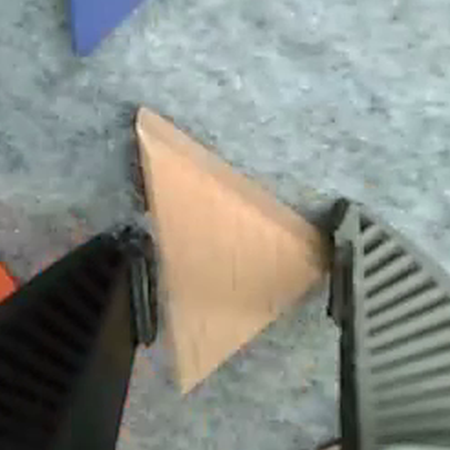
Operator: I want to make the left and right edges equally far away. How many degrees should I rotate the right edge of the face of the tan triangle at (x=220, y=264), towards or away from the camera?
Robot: Turn it 6 degrees away from the camera
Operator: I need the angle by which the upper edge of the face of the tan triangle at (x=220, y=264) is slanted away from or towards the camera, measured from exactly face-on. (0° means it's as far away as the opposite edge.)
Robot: 44 degrees towards the camera
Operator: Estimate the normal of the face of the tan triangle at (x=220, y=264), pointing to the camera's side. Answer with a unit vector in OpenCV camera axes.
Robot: (-0.07, 0.65, -0.75)
